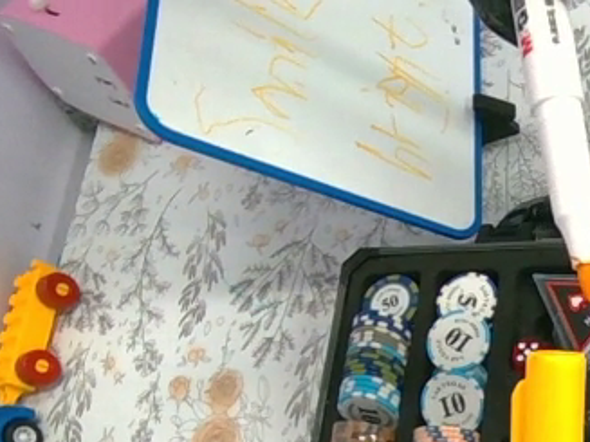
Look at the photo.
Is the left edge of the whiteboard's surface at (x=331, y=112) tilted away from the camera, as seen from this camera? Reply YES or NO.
NO
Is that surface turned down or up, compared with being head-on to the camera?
Up
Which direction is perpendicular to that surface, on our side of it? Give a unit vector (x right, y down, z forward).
(0.36, -0.46, -0.81)
